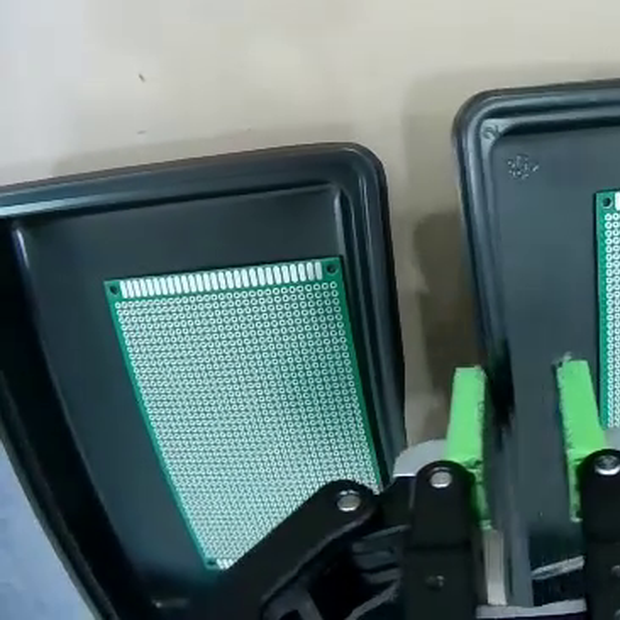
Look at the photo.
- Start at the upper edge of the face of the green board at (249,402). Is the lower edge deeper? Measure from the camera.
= yes
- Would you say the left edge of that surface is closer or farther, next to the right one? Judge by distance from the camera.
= farther
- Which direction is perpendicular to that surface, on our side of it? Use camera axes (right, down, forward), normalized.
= (-0.13, 0.35, -0.93)
